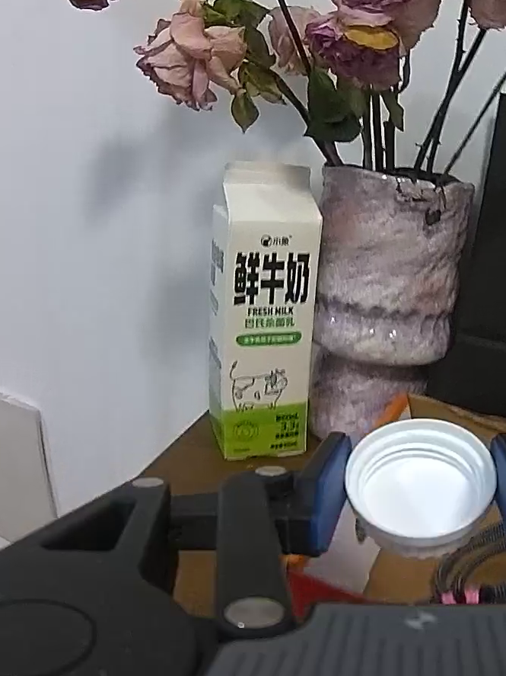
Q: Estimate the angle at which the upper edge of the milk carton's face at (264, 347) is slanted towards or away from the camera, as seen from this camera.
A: 22 degrees towards the camera
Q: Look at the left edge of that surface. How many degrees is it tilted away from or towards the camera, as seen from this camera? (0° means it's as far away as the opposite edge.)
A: 14 degrees towards the camera
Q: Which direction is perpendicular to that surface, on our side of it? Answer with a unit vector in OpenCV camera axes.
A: x=0.21, y=0.35, z=-0.91
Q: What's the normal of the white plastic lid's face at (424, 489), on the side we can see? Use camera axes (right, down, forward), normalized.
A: x=-0.22, y=-0.63, z=-0.74
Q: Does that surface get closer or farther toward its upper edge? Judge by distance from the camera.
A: Farther
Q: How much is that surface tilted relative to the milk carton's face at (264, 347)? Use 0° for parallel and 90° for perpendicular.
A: 66 degrees
